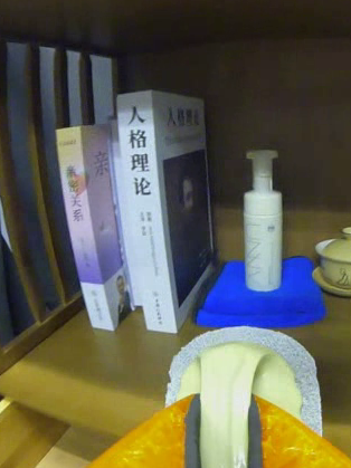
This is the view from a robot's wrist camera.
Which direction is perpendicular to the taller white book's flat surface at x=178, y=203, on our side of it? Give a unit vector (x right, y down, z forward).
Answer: x=0.93, y=0.01, z=-0.38
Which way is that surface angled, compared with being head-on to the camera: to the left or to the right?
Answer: To the right
